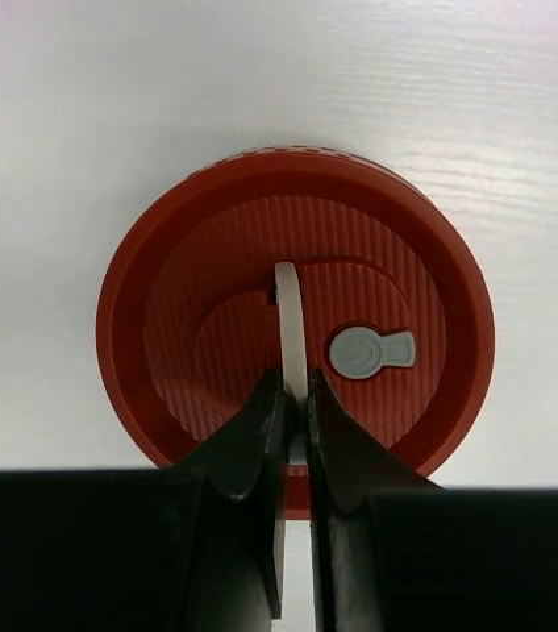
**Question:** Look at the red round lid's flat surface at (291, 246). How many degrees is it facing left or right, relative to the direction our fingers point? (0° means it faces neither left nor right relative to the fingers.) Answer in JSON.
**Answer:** {"direction": "left", "degrees": 4}

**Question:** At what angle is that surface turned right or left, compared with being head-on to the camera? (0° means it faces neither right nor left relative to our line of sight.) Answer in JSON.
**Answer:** {"direction": "left", "degrees": 4}

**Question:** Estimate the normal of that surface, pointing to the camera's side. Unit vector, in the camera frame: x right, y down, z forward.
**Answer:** (-0.10, 0.22, -0.97)

